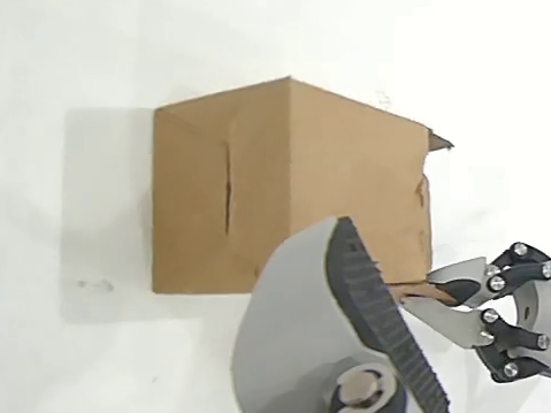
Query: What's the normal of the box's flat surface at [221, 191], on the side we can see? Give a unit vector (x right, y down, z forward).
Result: (-0.72, -0.04, -0.69)
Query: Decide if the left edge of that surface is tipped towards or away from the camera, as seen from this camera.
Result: Away
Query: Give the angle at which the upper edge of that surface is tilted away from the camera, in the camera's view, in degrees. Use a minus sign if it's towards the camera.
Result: 6
